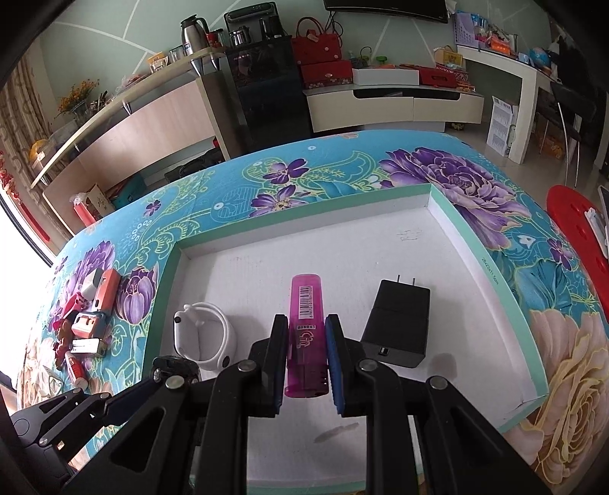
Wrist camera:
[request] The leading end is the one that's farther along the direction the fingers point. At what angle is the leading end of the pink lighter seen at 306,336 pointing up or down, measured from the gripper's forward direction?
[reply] 28 degrees up.
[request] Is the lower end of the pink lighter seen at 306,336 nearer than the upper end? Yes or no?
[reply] Yes.
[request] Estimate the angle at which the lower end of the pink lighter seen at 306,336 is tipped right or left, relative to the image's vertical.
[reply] 0 degrees.
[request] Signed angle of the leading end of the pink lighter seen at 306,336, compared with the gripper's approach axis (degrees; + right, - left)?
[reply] 0
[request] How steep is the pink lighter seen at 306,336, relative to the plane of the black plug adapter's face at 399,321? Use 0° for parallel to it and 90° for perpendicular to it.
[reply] 5 degrees.
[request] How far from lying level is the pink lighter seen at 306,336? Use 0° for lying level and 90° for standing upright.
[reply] 10 degrees.
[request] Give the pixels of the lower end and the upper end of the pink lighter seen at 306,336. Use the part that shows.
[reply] 306,397 and 306,274
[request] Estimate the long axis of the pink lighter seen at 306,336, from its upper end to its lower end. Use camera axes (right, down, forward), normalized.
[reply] x=0.00, y=0.63, z=-0.78
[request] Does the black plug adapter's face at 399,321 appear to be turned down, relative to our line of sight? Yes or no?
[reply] No.
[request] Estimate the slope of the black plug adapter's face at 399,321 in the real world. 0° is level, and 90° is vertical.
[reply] 5 degrees.
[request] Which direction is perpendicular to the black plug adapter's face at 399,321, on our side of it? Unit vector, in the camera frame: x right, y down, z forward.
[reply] x=-0.16, y=-0.71, z=-0.69
